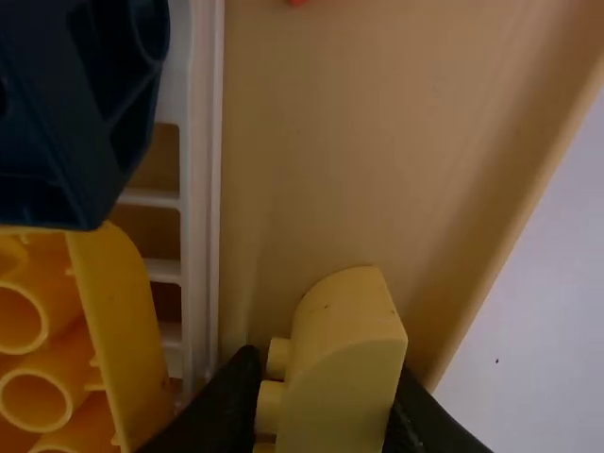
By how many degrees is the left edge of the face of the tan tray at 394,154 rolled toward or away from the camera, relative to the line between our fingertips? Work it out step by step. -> Normal (right, down, forward): x=-0.06, y=0.27, z=-0.96
Line between the fingertips: x=1.00, y=-0.01, z=-0.03
Result: away by 2°
